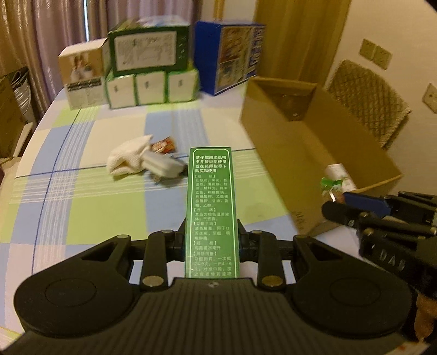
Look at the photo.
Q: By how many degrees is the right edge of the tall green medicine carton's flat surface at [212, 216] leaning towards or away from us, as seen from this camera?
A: 1 degree away
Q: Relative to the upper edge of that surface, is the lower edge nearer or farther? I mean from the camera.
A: Nearer
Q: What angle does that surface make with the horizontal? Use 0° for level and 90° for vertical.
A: 10 degrees
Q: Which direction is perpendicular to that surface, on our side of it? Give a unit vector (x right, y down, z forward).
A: (0.05, -0.51, -0.86)
